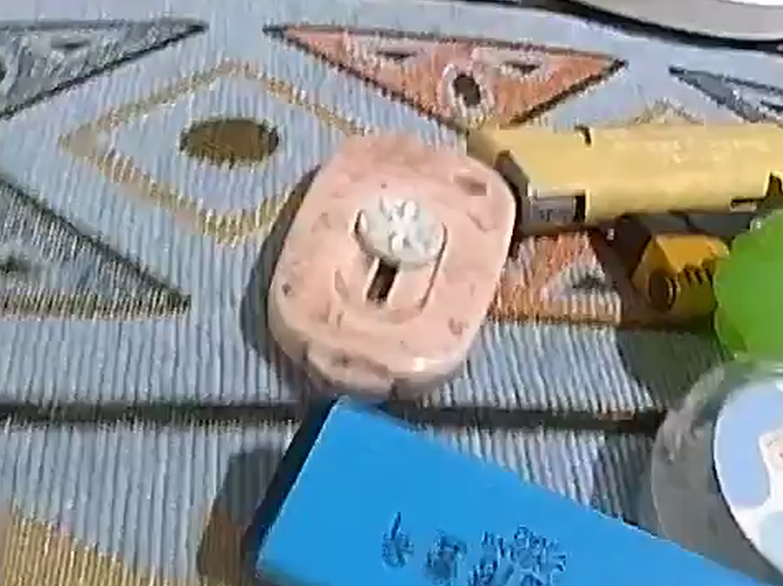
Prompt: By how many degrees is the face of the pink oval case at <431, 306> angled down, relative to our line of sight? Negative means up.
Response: -43

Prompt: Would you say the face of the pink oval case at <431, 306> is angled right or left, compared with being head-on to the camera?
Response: right

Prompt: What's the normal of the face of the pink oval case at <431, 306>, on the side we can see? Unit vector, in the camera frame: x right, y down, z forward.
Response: [0.19, -0.67, -0.71]

